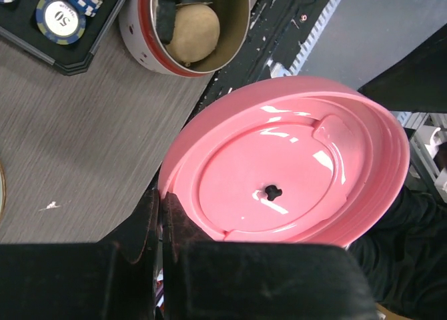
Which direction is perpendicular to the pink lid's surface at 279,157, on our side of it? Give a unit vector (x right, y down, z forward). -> x=0.28, y=0.55, z=-0.79
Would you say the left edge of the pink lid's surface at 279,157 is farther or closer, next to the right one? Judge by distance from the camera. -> closer
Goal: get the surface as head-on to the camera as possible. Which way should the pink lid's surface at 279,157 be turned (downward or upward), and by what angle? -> turn it 37 deg up
